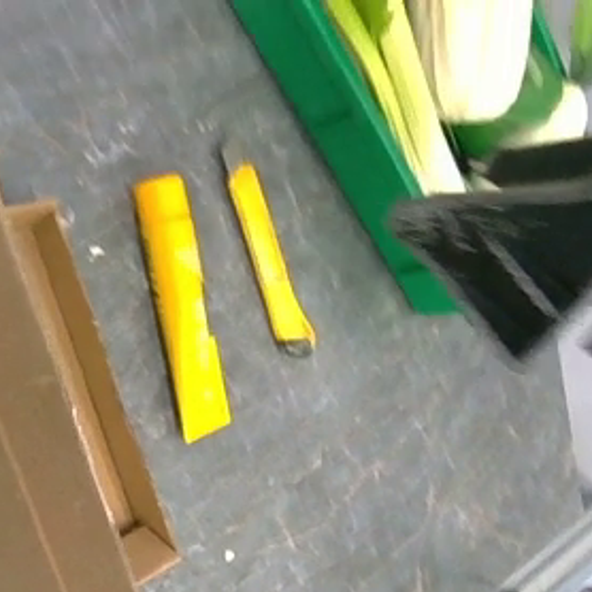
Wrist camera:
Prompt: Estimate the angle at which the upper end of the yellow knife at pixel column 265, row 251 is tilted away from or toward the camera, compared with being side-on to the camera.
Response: 5 deg toward the camera

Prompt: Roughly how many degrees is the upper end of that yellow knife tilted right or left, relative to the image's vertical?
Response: 18 deg left

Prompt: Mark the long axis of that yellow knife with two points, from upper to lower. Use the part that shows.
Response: column 229, row 138 and column 300, row 358

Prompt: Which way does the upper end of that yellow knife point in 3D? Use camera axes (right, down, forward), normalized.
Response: (-0.31, -0.94, -0.14)

